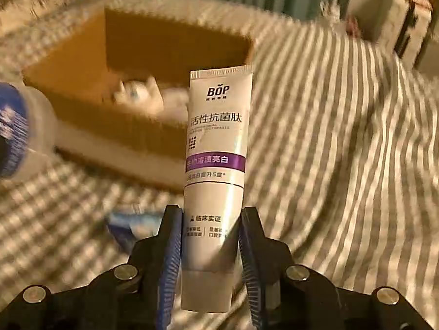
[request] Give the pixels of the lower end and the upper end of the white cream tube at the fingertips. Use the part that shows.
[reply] (203, 311) and (224, 63)
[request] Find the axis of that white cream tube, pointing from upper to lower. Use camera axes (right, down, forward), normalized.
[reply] (-0.08, 0.98, -0.18)
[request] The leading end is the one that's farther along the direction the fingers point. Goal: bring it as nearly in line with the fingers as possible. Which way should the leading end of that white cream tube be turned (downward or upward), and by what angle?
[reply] turn it downward by 60 deg
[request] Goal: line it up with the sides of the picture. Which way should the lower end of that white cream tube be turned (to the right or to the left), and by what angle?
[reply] turn it to the right by 5 deg
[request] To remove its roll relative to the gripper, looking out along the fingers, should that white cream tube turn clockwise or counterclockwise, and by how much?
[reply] turn it counterclockwise by 6 deg
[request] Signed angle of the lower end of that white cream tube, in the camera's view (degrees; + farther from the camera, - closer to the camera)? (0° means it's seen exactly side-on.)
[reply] -7
